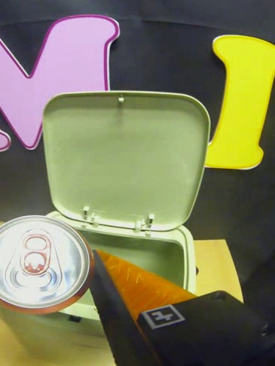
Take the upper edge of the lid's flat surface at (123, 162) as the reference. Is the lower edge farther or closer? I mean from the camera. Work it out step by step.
Normal (right, down, forward): (-0.14, 0.48, -0.87)
Result: farther
